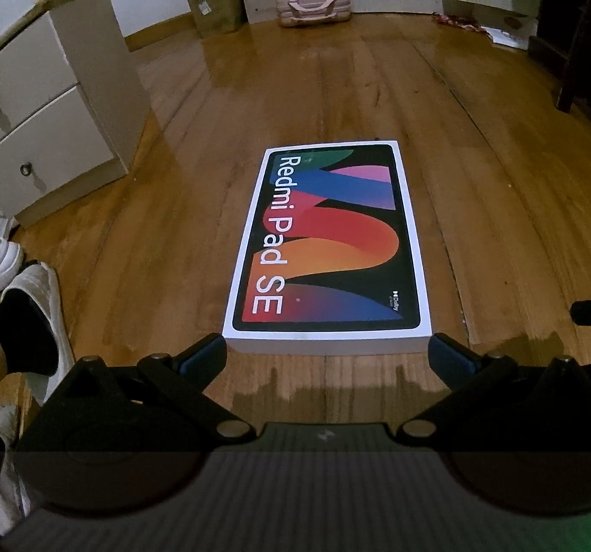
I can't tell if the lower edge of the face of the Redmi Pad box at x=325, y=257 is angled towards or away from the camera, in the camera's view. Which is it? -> towards
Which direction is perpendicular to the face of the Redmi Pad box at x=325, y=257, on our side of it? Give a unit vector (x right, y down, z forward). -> (-0.18, -0.53, -0.83)
